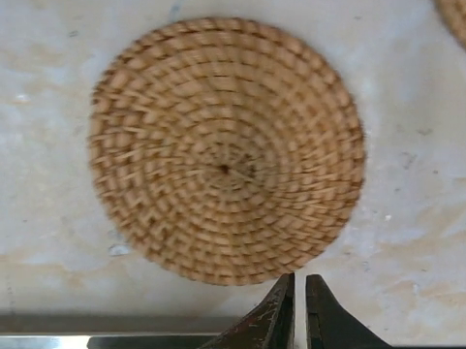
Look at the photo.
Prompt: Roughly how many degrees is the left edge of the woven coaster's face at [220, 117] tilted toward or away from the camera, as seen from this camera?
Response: away from the camera by 7°

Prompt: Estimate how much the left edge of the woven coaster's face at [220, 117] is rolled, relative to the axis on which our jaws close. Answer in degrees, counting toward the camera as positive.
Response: 5

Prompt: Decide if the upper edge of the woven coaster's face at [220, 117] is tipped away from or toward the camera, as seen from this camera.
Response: toward the camera

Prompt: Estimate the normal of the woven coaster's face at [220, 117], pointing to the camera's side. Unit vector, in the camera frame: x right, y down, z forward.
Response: [-0.09, 0.28, -0.96]

